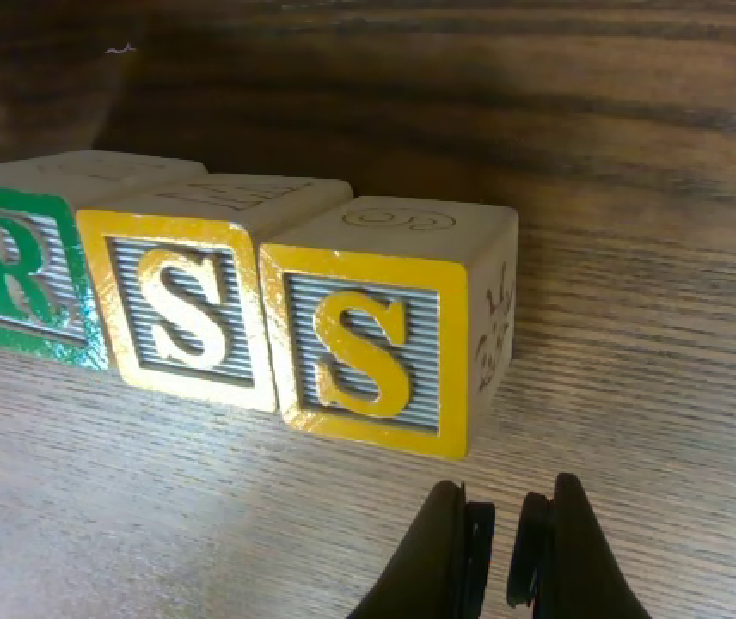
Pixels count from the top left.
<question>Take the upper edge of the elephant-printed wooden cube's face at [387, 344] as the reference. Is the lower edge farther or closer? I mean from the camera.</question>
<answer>Farther</answer>
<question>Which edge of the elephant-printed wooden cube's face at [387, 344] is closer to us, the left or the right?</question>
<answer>The right edge</answer>
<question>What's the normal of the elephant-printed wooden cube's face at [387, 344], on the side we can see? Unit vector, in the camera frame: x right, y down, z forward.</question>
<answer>[-0.42, 0.41, -0.81]</answer>
